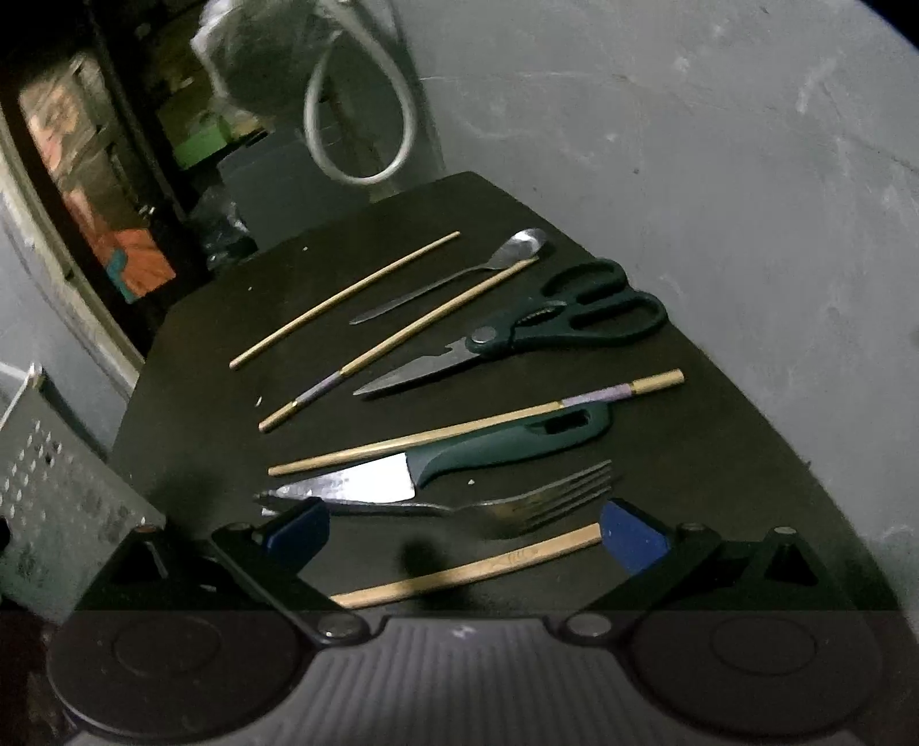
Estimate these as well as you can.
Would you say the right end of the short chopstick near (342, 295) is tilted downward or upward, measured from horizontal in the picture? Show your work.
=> Ends: right (459, 232); left (230, 367)
Result: up
